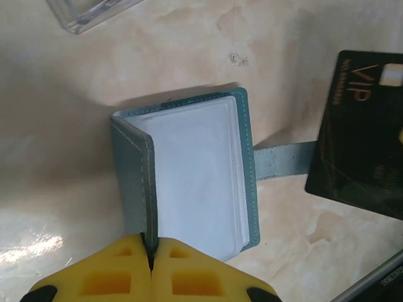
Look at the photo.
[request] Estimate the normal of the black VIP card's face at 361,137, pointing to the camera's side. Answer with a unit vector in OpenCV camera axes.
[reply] [-0.51, 0.13, -0.85]
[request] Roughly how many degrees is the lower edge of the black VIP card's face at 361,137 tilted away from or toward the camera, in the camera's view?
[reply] Away by 5°
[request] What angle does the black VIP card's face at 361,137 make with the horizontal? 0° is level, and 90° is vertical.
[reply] 69°
